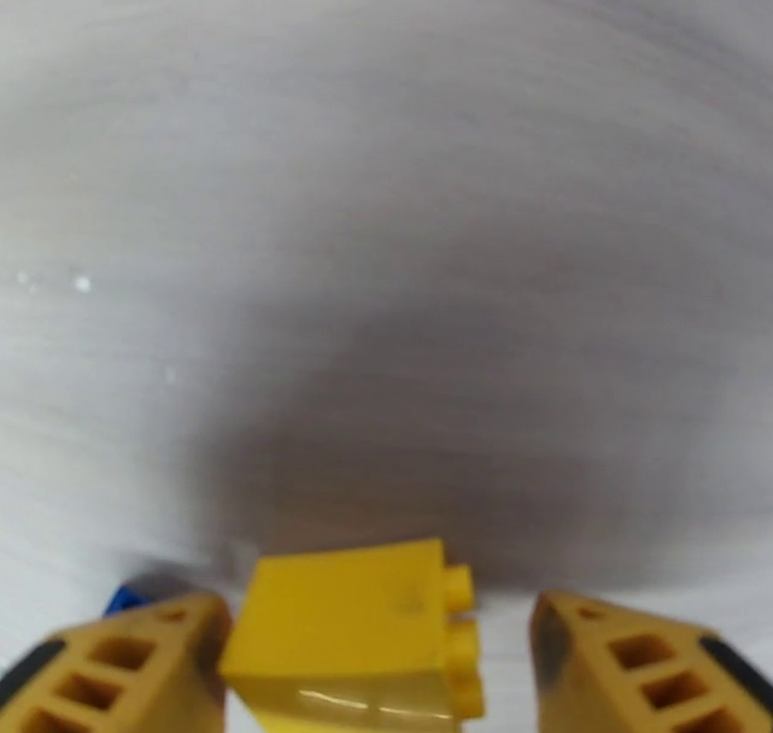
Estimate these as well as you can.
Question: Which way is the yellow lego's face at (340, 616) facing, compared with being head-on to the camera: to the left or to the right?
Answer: to the left

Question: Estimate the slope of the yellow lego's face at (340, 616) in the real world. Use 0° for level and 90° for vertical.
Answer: 89°

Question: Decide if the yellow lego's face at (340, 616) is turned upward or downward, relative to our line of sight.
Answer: upward

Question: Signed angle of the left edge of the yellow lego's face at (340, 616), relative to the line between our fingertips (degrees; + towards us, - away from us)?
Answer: -11

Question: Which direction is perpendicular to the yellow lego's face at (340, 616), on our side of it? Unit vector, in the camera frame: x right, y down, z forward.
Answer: x=-0.20, y=-0.93, z=-0.31

